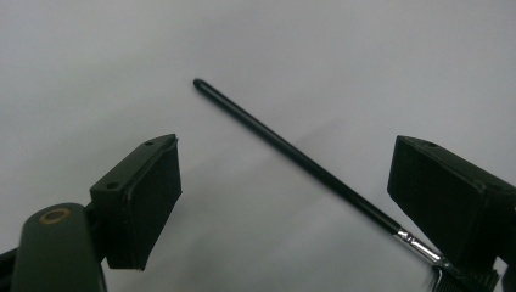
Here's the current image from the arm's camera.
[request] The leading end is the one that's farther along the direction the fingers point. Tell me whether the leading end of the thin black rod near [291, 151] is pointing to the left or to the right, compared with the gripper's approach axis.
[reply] to the left
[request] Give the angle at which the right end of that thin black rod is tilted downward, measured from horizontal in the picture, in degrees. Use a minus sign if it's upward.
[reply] 36
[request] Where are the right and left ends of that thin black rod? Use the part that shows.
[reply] [398, 230] and [194, 80]
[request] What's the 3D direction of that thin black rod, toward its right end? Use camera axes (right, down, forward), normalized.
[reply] x=0.80, y=0.59, z=-0.09
